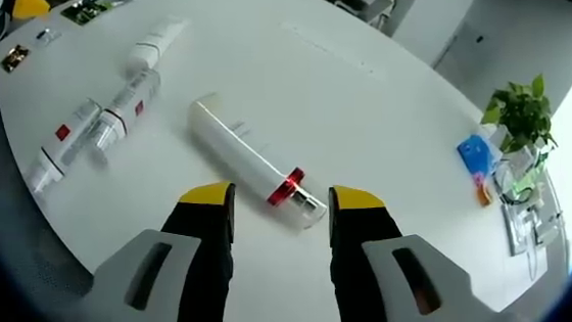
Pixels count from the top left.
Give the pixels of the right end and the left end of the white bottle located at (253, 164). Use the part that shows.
(320, 218) and (193, 102)
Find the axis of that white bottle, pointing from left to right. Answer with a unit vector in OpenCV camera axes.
x=0.75, y=0.66, z=-0.04
